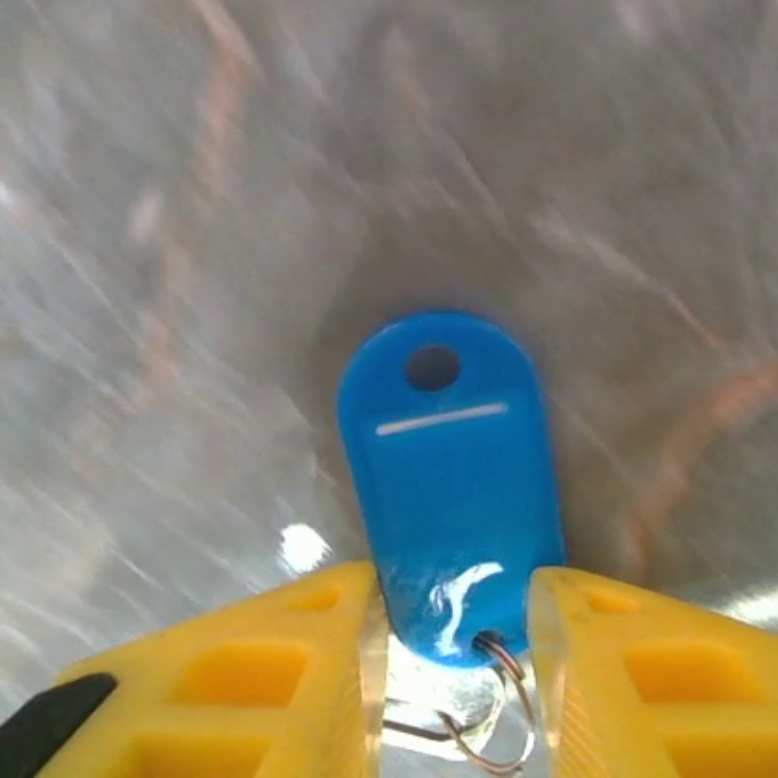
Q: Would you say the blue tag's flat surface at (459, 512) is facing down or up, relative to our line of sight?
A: Down
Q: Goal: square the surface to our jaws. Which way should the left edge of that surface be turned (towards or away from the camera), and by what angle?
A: 0°
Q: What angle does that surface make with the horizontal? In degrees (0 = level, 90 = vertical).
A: 9°
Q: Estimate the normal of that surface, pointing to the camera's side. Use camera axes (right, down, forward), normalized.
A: [-0.09, 0.48, -0.88]
